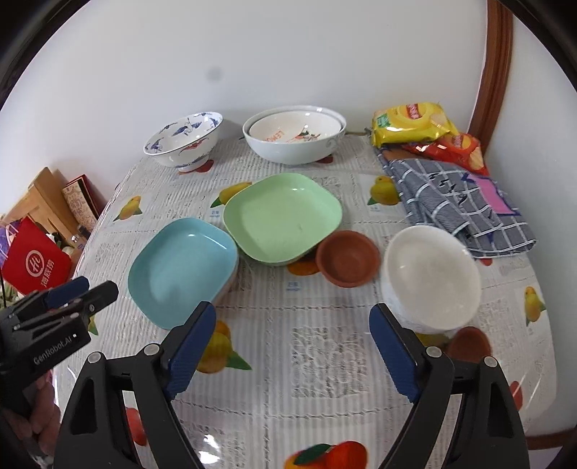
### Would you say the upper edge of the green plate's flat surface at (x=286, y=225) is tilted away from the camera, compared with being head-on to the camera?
yep

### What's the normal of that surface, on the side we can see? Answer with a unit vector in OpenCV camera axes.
(-0.08, -0.60, -0.79)

